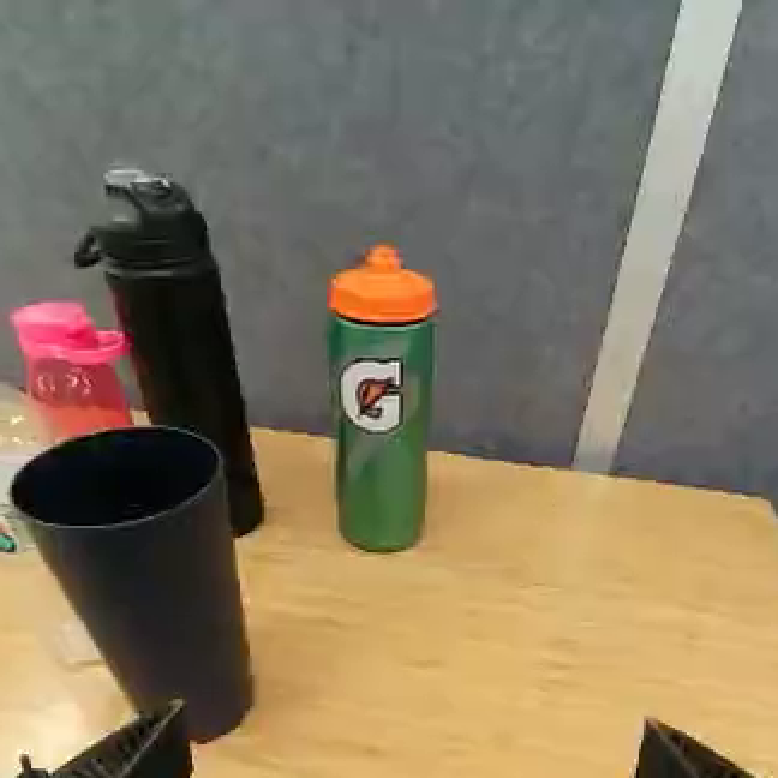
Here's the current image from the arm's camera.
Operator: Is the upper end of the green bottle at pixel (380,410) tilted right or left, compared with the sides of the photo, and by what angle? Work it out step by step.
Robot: Ends: upper (382,246); lower (379,551)
Result: 1 deg right
